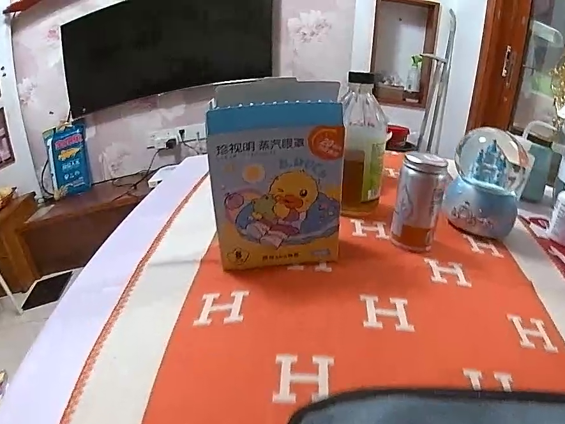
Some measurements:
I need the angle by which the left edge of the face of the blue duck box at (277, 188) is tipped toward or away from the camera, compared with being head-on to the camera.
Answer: 6 degrees toward the camera
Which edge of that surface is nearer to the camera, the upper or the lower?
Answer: the upper edge
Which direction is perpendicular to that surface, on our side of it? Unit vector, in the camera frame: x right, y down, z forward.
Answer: [0.10, 0.38, -0.92]
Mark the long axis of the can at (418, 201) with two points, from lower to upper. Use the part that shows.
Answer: (409, 250) and (426, 152)
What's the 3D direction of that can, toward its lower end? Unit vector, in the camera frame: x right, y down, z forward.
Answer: [0.02, 0.94, 0.34]
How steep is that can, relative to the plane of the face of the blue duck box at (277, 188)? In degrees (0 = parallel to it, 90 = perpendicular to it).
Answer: 2 degrees
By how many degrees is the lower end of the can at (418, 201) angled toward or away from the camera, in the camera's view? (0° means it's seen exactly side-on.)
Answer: 17 degrees away from the camera
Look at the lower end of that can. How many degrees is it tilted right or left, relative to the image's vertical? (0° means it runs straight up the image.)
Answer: 10 degrees left
